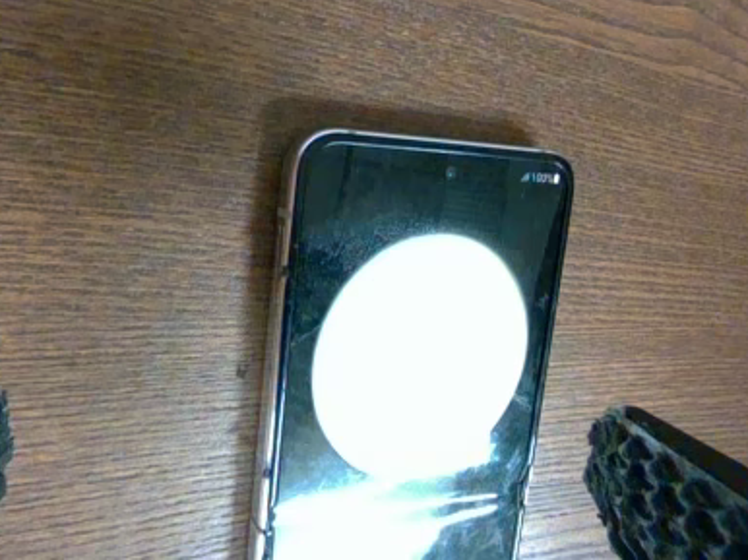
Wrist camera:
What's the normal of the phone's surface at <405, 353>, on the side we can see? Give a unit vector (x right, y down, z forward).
x=0.46, y=0.26, z=-0.85
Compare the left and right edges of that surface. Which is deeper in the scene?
Right.
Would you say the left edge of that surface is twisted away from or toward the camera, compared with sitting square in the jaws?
Toward.
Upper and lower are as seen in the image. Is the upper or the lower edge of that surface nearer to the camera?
Upper.
